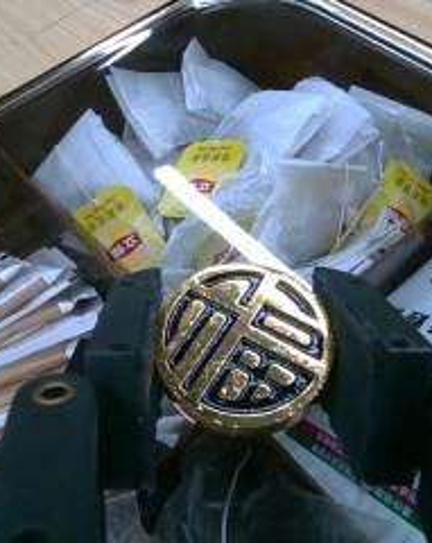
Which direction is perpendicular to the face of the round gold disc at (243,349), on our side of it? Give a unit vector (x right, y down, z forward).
x=-0.05, y=-0.48, z=-0.88
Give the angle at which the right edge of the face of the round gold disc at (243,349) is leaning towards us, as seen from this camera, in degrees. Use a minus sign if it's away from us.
0
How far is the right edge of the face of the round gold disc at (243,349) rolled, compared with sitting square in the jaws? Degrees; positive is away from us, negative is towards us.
-5
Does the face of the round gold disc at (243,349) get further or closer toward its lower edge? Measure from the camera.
closer
